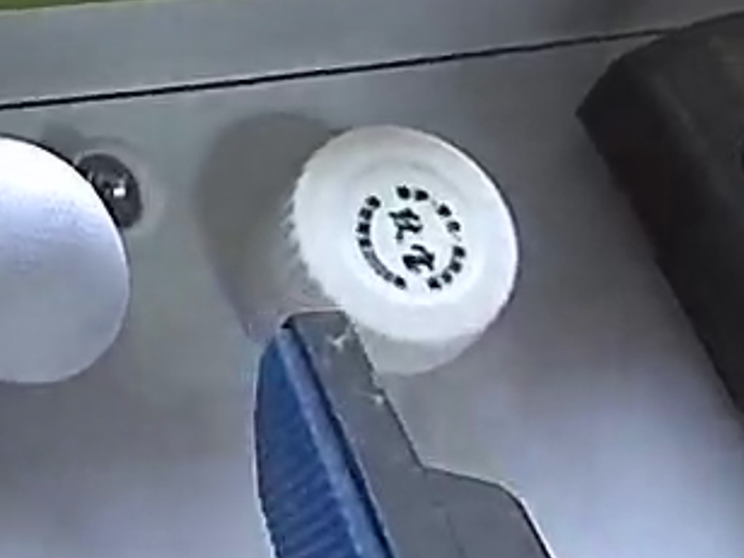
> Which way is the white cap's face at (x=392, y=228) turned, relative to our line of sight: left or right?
Right
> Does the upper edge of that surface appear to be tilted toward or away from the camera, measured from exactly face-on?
Away
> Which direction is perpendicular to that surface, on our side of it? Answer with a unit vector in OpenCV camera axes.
(0.38, -0.42, -0.82)
